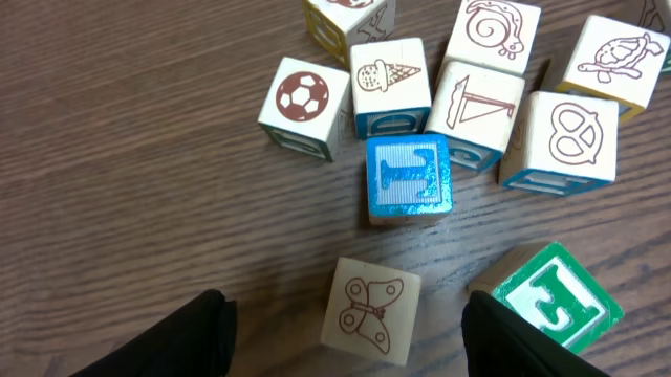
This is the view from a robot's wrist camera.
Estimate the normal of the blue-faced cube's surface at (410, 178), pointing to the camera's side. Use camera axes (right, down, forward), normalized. (-0.11, -0.19, -0.98)
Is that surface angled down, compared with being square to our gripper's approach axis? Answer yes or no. No
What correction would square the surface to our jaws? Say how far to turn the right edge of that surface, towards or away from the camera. Turn it away from the camera by 6°
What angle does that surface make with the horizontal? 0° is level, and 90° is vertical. 1°
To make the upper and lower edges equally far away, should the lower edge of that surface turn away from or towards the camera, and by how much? Turn it away from the camera by 13°
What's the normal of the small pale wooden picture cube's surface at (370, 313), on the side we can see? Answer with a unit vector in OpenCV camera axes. (-0.13, -0.22, -0.97)
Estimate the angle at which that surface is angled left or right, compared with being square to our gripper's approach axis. Left by 10°
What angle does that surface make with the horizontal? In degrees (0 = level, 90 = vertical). 1°
